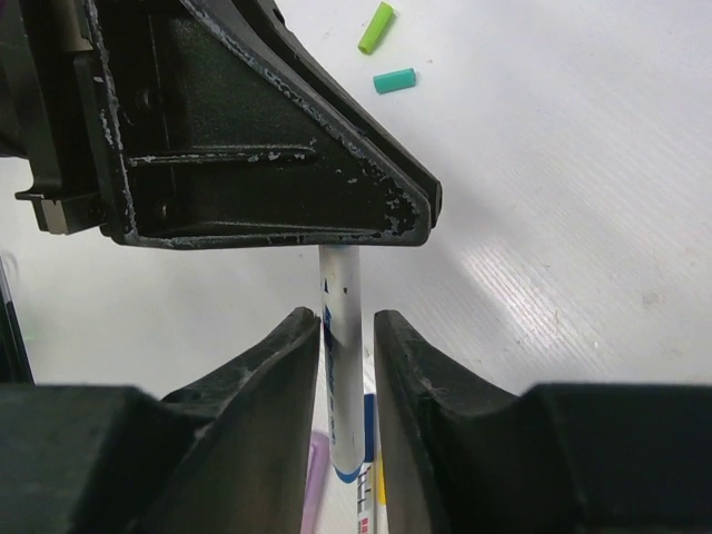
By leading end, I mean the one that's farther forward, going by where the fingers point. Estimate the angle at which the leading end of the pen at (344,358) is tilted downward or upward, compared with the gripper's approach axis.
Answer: 53° up
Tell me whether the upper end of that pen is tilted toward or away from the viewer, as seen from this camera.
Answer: Toward
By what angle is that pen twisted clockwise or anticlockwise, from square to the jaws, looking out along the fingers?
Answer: 3° anticlockwise
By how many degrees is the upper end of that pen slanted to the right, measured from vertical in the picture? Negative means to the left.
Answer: -2
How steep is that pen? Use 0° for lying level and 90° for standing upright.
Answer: 25°
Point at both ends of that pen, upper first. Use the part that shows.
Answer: (340,245) and (349,482)
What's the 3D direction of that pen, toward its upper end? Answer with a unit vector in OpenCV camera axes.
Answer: [-0.03, -0.97, -0.23]
